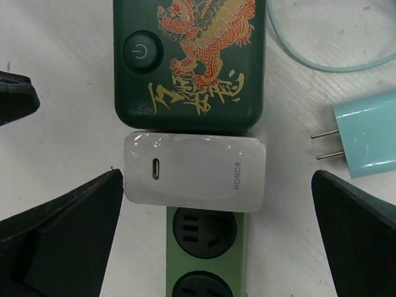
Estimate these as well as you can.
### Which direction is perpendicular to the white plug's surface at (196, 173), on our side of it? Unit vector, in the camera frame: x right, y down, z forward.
[-0.22, 0.14, -0.97]

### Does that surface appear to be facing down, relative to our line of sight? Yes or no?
Yes

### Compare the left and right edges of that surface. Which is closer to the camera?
The right edge

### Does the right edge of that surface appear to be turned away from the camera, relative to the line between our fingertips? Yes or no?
No

